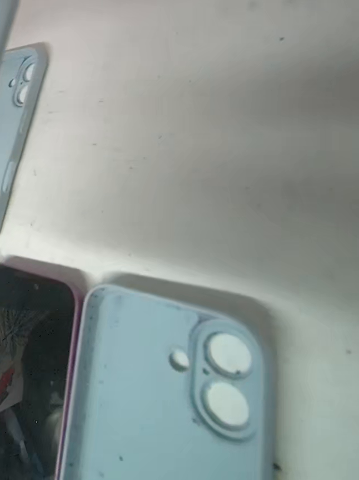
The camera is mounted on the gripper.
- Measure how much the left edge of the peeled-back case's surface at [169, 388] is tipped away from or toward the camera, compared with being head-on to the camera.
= Away from the camera by 22°
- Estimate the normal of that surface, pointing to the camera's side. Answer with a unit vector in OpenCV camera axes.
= (-0.34, -0.17, -0.92)
